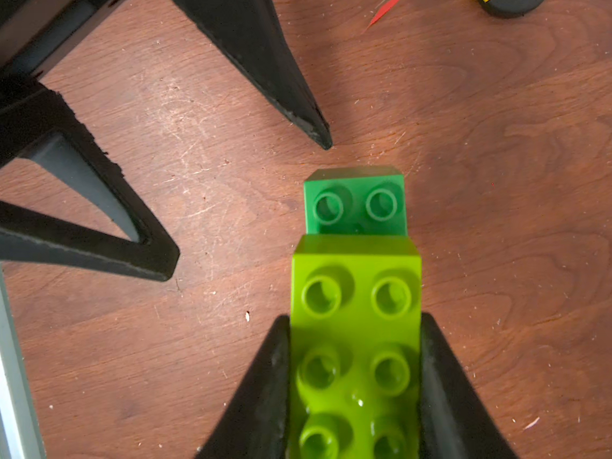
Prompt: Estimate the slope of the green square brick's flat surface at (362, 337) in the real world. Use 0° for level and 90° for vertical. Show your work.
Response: Normal (right, down, forward): x=-0.09, y=0.12, z=-0.99
Up: x=-0.14, y=0.25, z=-0.96
Result: 8°

